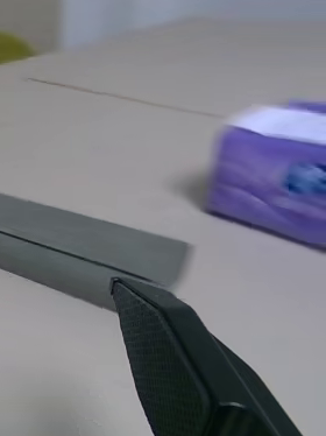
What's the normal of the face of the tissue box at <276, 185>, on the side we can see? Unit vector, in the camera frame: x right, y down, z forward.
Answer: (-0.56, 0.29, -0.77)
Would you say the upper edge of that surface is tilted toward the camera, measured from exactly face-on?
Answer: Yes.
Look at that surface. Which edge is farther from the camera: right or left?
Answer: The left edge.
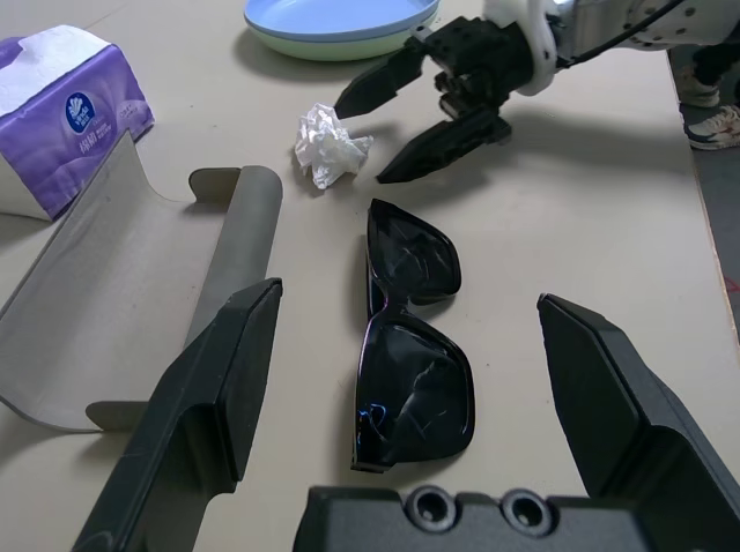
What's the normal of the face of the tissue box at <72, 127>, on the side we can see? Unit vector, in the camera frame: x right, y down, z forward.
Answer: (0.97, 0.14, -0.21)
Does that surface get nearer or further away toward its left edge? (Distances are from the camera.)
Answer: Nearer.
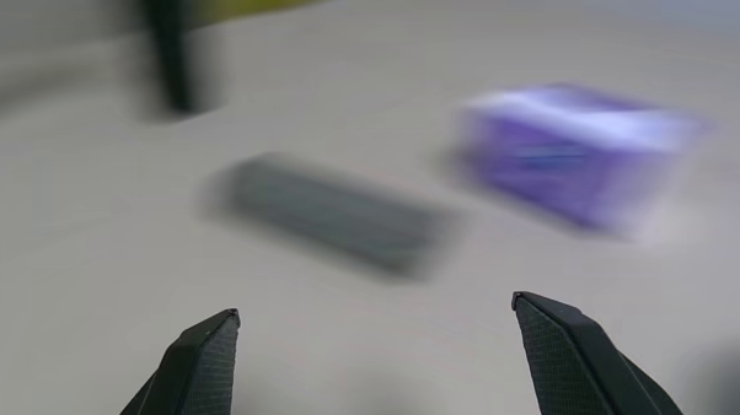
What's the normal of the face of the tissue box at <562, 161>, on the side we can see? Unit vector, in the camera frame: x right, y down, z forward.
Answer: (-0.68, 0.32, -0.65)
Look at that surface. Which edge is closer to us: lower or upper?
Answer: The upper edge.
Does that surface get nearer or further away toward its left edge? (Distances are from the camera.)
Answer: Further away.
